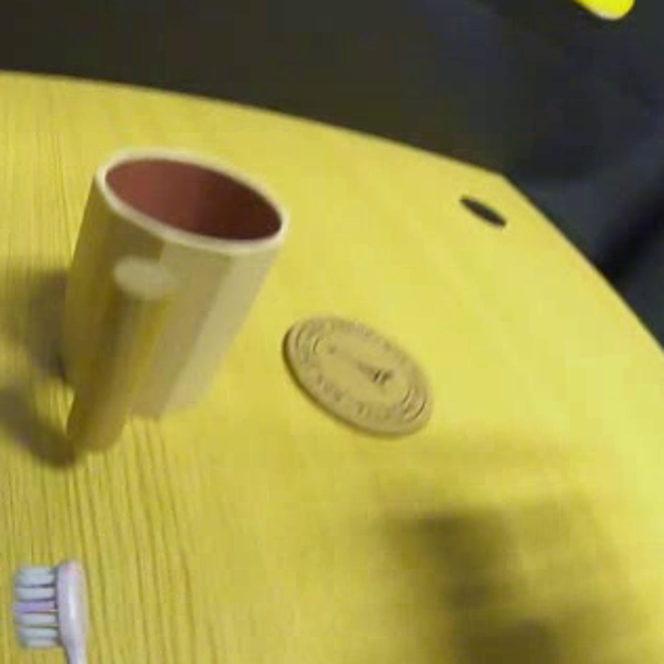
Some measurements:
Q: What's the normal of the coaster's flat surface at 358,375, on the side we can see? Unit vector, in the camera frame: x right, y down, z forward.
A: x=0.47, y=-0.69, z=-0.56
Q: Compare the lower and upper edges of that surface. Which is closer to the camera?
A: The lower edge.
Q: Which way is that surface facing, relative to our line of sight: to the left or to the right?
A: To the right.
